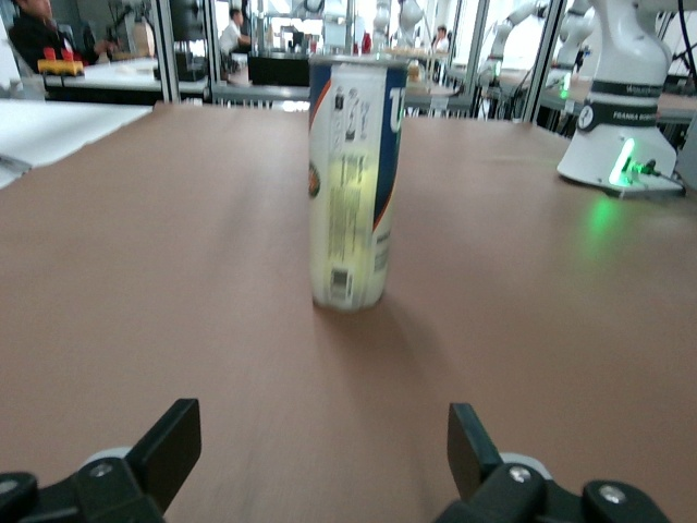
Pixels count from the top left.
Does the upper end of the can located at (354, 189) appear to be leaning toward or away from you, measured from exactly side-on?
toward
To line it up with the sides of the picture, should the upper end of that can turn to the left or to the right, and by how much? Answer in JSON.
{"turn": "left", "degrees": 2}
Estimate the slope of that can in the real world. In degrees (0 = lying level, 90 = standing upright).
88 degrees
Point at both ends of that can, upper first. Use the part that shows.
(359, 56) and (350, 310)
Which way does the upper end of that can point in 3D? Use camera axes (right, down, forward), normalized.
x=0.03, y=-0.87, z=-0.49
